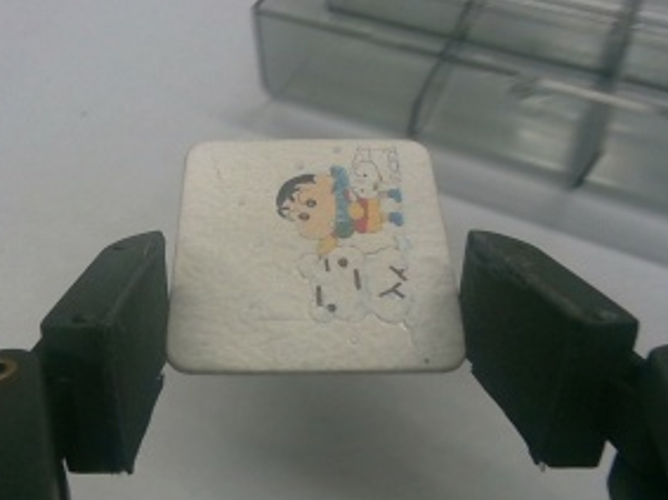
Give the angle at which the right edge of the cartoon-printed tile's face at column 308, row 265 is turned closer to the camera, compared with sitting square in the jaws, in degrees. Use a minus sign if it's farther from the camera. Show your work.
Normal (right, down, forward): x=0.10, y=-0.48, z=-0.87
Line between the fingertips: x=0.99, y=0.01, z=0.11
Result: 0

